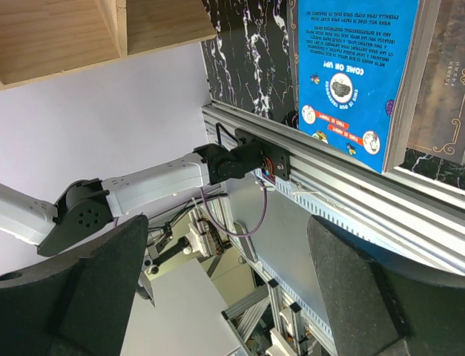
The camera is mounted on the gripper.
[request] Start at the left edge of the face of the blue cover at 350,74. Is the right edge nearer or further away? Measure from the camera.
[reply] Nearer.
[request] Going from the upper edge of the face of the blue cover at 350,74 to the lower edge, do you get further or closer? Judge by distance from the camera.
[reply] Further.
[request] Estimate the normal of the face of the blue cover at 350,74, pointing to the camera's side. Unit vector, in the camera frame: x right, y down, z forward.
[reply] x=-0.87, y=0.37, z=-0.32
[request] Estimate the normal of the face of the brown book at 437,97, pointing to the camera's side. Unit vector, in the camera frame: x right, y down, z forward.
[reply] x=-0.85, y=0.39, z=-0.34
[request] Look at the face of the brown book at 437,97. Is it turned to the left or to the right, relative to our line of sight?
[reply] Left.
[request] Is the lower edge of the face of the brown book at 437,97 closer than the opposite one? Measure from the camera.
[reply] No.
